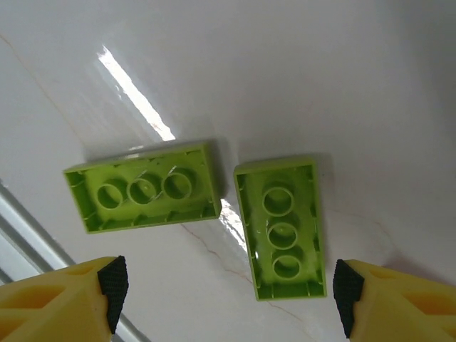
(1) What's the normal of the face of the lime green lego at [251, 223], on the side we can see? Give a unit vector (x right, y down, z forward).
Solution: x=-0.11, y=0.32, z=-0.94
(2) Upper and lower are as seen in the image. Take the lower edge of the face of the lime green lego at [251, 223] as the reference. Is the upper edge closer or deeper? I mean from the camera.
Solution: Closer.
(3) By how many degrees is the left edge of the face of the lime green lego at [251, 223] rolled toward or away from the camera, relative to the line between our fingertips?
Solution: 6° away from the camera.
